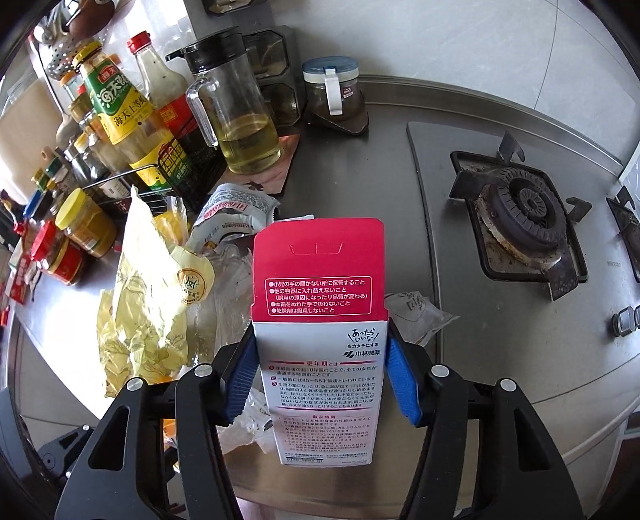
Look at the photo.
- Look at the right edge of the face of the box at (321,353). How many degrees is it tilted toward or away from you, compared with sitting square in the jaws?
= 3 degrees toward me
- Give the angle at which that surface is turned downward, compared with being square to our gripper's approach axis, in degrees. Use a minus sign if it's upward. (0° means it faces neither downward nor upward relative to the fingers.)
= -6
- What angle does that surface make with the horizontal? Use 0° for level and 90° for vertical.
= 37 degrees
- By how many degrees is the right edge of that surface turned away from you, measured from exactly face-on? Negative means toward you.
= -3
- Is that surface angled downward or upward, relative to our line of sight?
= downward
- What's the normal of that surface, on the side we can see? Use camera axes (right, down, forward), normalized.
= (-0.05, 0.14, -0.99)
